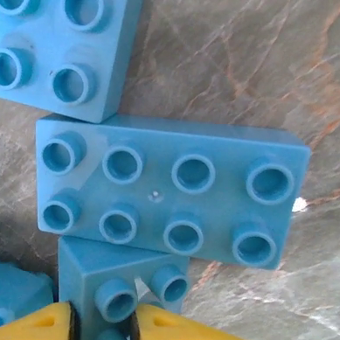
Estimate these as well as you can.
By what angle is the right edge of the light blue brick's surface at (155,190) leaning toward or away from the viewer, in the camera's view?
toward the viewer by 6°

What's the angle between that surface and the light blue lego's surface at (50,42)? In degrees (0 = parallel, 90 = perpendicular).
3°

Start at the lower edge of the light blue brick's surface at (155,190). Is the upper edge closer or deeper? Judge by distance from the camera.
closer

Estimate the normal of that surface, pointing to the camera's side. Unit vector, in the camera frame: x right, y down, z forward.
x=-0.06, y=0.25, z=-0.97

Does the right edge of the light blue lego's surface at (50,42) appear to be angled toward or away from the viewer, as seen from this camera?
toward the viewer

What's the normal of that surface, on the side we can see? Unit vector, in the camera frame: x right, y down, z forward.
x=-0.09, y=0.30, z=-0.95

